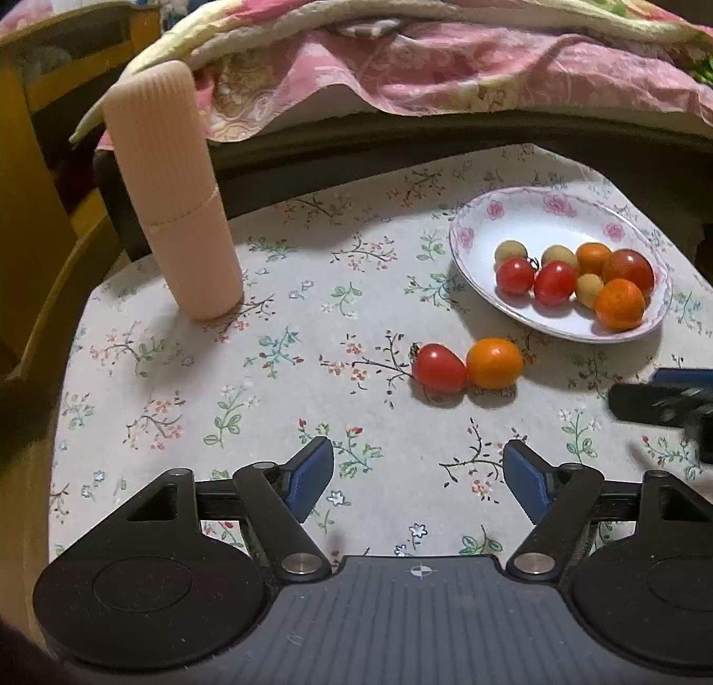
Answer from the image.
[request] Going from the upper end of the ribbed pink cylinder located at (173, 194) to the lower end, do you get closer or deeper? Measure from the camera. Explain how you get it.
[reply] Ends: lower (217, 316); upper (144, 70)
Axis, upper to lower (right, down, forward): (0.06, 0.64, 0.77)
Result: deeper
